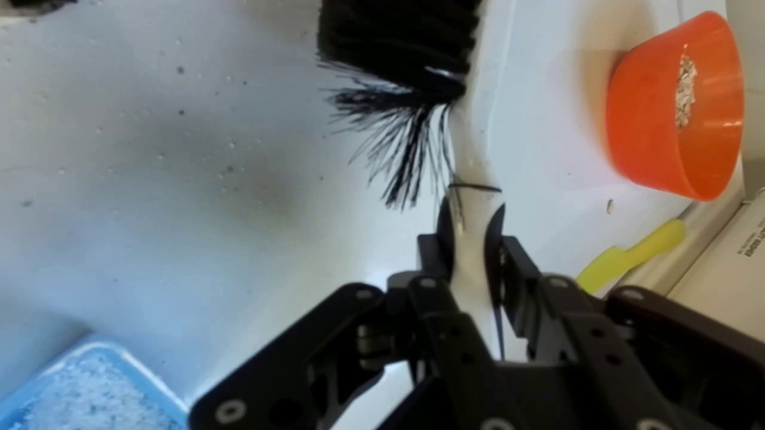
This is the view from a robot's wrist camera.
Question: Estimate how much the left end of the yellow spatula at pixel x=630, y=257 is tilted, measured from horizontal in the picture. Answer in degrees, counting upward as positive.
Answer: -27

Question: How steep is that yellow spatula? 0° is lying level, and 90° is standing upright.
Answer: 0°

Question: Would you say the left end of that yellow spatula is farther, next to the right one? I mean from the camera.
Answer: no

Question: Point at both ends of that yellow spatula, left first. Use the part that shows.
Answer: x=577, y=283 and x=687, y=227

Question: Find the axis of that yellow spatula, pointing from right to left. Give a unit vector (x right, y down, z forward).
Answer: (-0.83, 0.22, -0.51)

